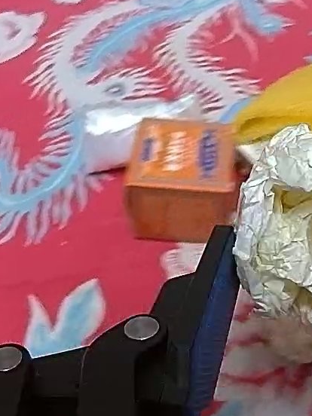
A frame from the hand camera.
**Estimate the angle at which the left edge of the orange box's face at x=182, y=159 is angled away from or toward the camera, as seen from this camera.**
1° away

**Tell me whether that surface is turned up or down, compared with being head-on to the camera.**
up

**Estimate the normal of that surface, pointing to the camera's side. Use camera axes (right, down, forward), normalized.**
(-0.06, -0.58, -0.81)

